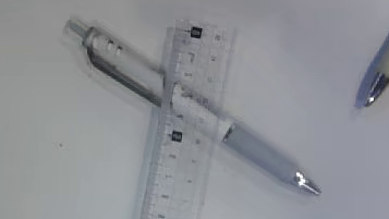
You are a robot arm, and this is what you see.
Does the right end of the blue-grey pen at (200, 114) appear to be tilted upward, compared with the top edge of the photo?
no
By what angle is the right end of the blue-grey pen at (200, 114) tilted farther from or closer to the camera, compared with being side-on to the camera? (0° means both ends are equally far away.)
closer to the camera by 9 degrees
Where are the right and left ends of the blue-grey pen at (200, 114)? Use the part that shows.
(320, 191) and (65, 27)
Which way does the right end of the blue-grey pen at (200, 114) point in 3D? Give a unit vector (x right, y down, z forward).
[0.84, 0.52, -0.16]
